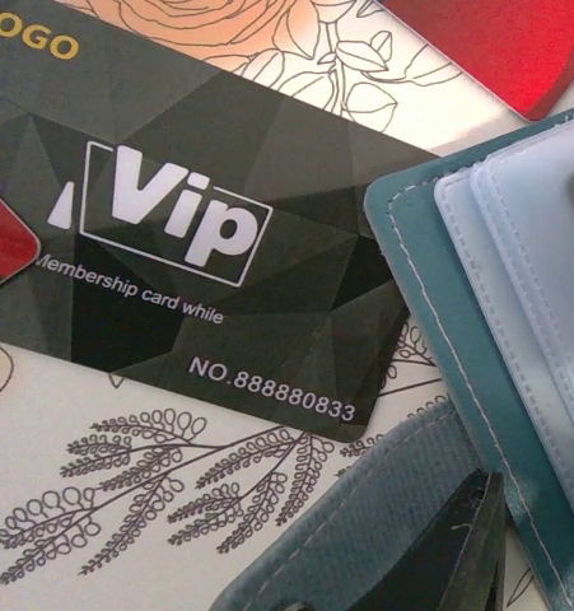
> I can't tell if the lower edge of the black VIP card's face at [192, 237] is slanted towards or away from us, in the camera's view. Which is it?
towards us
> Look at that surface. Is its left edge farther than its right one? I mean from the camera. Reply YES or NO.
YES
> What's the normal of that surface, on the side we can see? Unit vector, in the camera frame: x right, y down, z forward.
[-0.19, -0.10, -0.98]
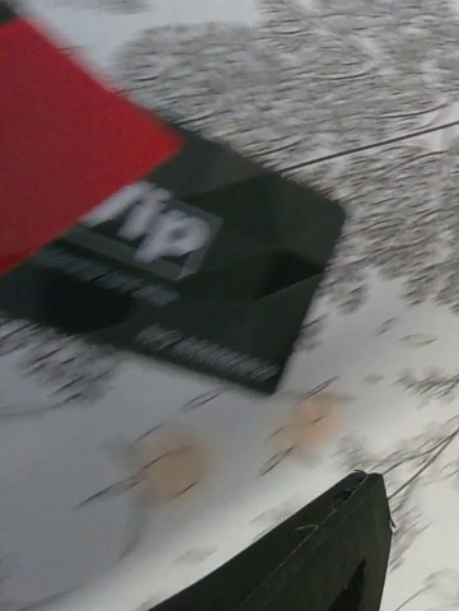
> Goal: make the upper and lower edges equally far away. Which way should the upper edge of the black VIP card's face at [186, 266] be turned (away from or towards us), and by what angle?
turn it towards us by 14 deg
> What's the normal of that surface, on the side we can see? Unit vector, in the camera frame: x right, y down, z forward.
[0.09, -0.18, -0.98]
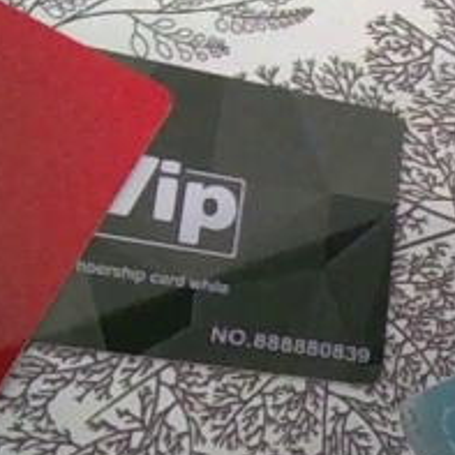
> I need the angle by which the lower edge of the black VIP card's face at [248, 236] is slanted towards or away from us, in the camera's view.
towards us by 21 deg
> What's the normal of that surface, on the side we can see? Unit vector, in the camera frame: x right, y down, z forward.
[0.05, -0.36, -0.93]
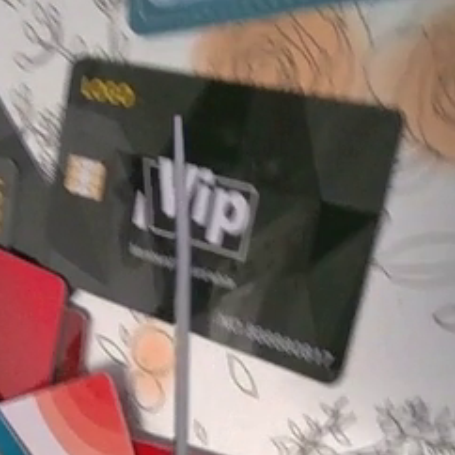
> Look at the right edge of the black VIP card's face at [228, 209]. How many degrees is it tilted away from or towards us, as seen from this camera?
towards us by 33 deg
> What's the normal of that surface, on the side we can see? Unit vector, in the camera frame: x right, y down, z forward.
[-0.55, -0.01, -0.84]
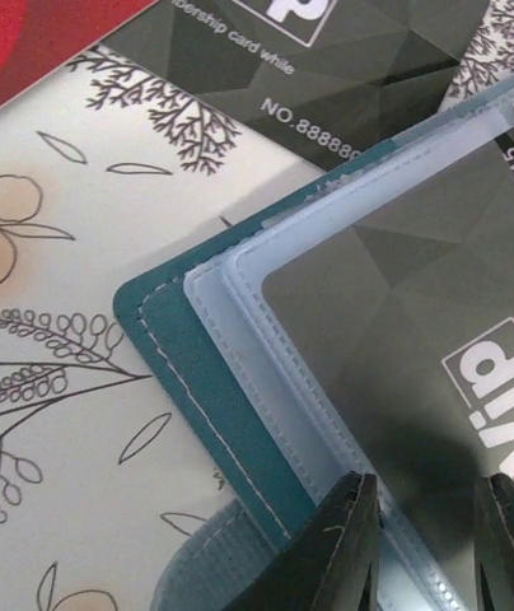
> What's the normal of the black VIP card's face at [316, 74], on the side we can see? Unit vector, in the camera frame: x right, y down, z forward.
[0.05, -0.04, -1.00]
